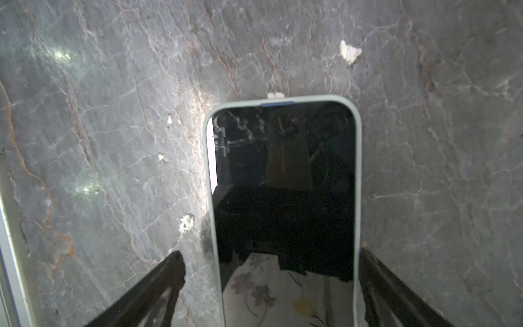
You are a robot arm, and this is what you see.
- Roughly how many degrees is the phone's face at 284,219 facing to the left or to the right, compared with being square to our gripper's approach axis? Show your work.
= Normal (right, down, forward): x=-0.12, y=0.24, z=-0.96
Fingers: x=0.02, y=-0.48, z=0.88
Result: to the left by 6°
